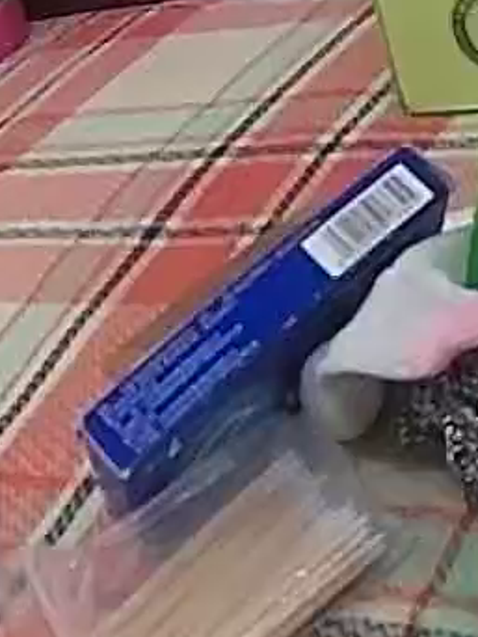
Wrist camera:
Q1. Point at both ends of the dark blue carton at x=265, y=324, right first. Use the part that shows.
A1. x=443, y=171 and x=96, y=484

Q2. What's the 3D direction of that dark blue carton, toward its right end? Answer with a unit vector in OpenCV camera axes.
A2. x=0.74, y=-0.62, z=0.27

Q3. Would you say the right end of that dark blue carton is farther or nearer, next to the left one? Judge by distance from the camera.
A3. Farther

